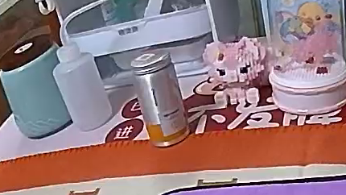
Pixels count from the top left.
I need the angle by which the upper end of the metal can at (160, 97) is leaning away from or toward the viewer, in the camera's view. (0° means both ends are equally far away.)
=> toward by 20 degrees
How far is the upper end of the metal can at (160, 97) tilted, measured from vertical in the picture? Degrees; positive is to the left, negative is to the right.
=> 13
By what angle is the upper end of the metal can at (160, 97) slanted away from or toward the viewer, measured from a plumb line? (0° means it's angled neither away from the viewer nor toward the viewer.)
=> away by 7 degrees
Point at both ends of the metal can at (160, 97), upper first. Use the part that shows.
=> (150, 51) and (172, 144)
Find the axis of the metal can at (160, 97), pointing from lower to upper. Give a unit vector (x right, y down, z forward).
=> x=-0.23, y=-0.91, z=-0.34
